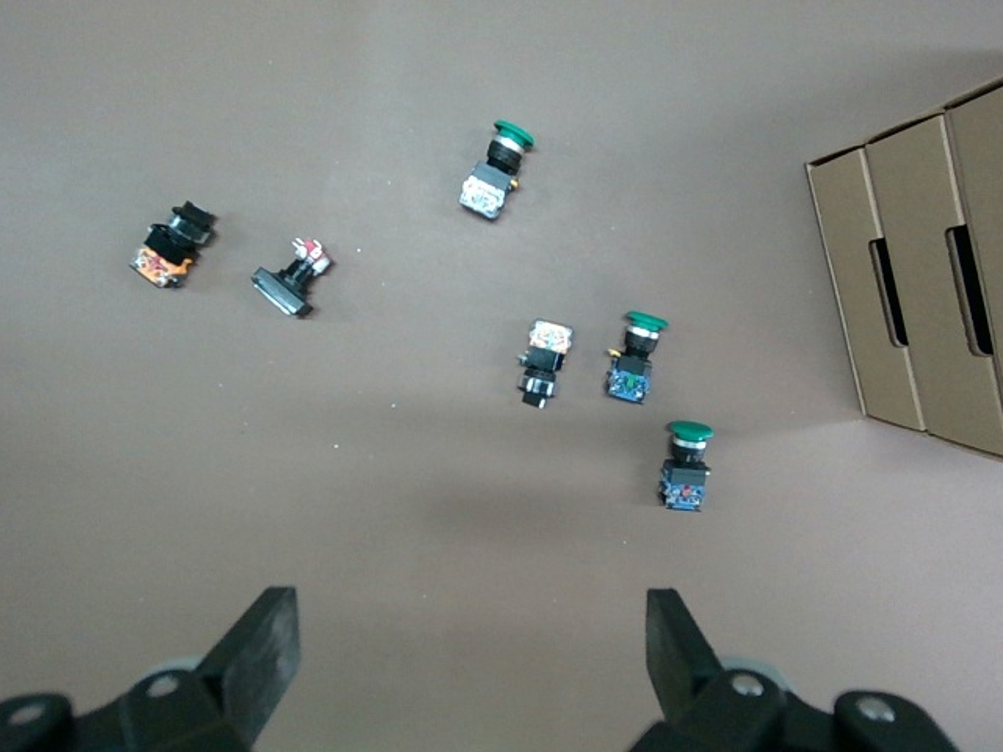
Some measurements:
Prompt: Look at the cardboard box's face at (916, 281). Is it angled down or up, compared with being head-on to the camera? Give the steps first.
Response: Normal (right, down, forward): x=-0.96, y=0.27, z=0.03
Result: down

